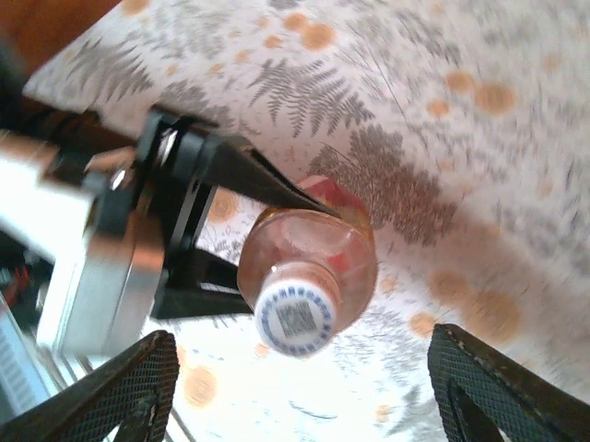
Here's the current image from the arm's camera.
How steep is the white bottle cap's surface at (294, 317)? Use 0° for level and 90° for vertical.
30 degrees
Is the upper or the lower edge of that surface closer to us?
the upper edge
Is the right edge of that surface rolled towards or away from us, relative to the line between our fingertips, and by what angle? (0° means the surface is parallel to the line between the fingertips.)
towards us by 4 degrees
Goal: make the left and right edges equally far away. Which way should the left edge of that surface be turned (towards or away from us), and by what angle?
turn it towards us by 5 degrees
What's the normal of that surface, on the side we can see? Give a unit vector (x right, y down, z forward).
[-0.08, 0.19, -0.98]
